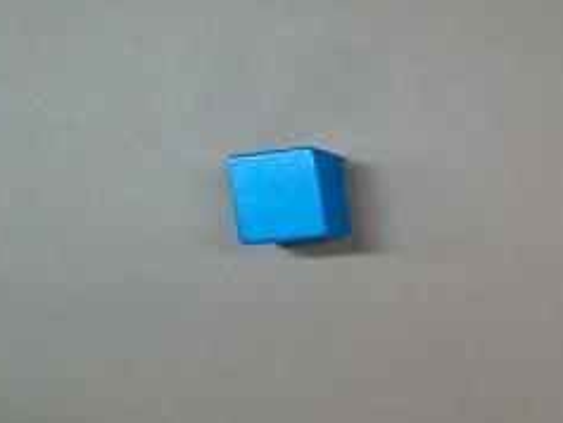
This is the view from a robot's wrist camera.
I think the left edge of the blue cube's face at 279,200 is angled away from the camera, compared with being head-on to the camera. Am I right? Yep
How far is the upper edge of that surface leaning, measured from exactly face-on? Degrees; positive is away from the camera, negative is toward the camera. 2
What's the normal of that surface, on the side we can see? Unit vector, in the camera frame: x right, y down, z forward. (-0.30, -0.03, -0.95)
